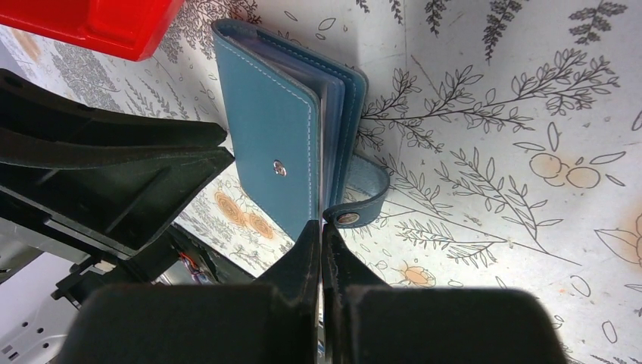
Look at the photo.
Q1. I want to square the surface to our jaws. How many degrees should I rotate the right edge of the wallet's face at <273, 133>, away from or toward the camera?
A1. Turn it 46 deg away from the camera

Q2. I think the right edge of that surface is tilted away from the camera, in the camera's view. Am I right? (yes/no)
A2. No

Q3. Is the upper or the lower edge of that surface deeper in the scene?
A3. Lower

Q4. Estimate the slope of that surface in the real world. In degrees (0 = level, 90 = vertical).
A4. 10 deg

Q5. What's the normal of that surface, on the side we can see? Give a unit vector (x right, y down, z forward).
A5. x=-0.73, y=0.47, z=-0.50

